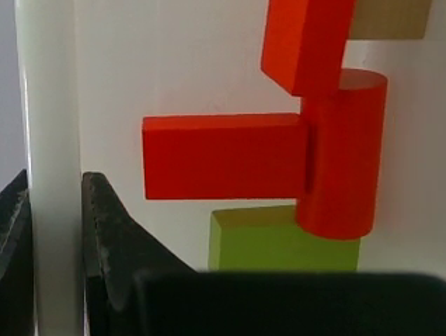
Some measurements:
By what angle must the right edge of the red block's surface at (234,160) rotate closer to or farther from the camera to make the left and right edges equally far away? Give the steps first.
Normal (right, down, forward): (0.25, 0.22, -0.94)
Result: Turn it closer to the camera by 16 degrees.
